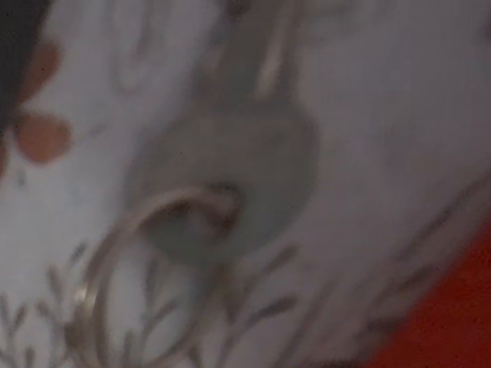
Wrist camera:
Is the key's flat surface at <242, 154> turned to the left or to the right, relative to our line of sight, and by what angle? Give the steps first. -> Normal (right, down, forward): (0.55, -0.03, -0.84)
Result: 33° right
